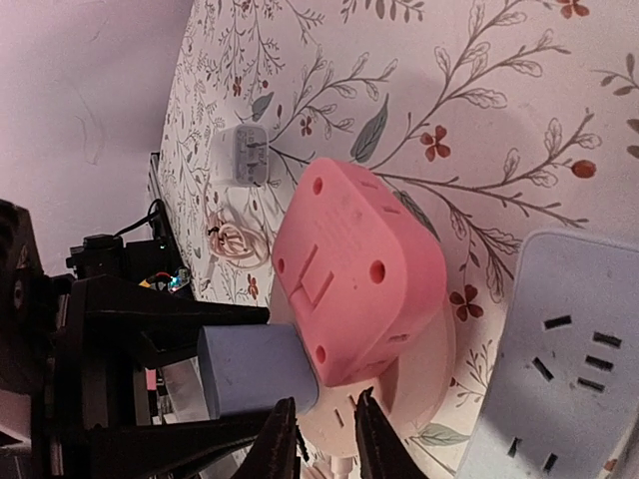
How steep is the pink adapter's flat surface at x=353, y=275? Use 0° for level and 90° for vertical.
10 deg
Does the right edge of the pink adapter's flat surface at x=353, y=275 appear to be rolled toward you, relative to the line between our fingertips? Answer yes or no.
yes
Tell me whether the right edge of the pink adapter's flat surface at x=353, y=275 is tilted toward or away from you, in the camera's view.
toward
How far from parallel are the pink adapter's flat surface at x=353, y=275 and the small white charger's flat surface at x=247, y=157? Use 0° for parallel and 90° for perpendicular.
82 deg
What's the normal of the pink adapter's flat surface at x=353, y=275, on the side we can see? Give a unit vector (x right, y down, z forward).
[-0.84, -0.06, -0.54]
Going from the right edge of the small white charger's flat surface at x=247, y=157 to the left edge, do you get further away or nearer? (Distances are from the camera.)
nearer
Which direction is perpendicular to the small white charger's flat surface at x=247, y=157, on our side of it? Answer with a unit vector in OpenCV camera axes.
[0.65, 0.14, -0.75]
